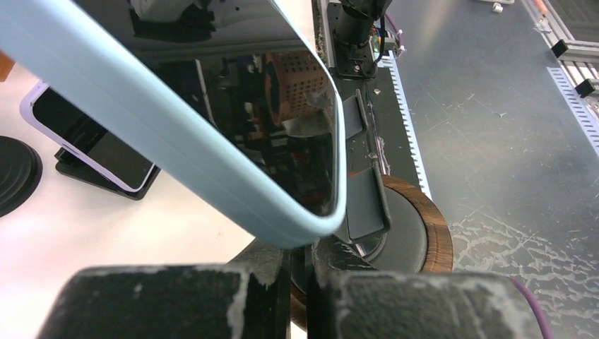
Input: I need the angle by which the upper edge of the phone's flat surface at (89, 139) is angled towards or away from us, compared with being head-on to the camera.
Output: 7 deg towards
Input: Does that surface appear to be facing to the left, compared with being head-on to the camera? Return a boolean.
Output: False
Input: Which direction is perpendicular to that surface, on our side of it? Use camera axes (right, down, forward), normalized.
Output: (0.96, 0.14, -0.24)
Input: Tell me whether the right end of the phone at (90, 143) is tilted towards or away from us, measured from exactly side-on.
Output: Away
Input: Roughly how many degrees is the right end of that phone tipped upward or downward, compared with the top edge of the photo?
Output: 36 deg down
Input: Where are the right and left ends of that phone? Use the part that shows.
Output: (145, 183) and (23, 94)
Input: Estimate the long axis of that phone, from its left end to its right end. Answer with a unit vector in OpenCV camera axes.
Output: (0.15, 0.47, 0.87)
